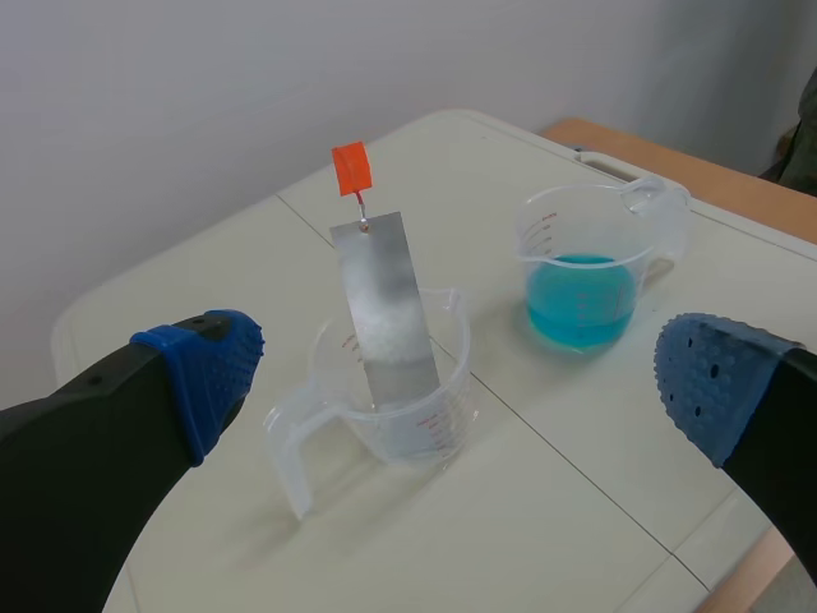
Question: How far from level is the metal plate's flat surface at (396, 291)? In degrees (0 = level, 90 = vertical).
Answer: 60 degrees.

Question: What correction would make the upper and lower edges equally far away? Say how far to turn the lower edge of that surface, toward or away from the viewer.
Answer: Turn it toward the viewer by 13 degrees.

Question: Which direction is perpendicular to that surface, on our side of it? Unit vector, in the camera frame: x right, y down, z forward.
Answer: x=-0.09, y=0.25, z=-0.96

